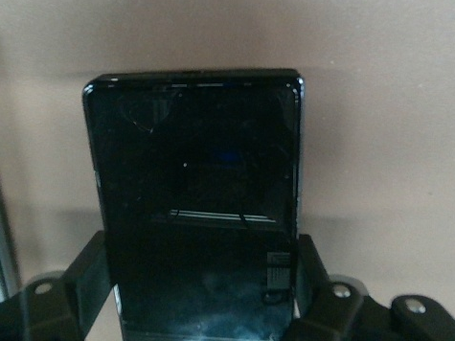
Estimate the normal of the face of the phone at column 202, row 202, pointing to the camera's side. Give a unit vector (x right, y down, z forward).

[-0.07, 0.41, -0.91]

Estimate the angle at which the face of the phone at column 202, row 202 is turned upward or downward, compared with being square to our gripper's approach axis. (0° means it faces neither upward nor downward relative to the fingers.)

9 degrees downward

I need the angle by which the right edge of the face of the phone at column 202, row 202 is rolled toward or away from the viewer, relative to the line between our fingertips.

4 degrees toward the viewer

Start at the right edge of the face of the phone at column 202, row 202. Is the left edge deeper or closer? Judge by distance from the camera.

deeper

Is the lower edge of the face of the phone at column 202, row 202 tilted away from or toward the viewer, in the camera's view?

away from the viewer

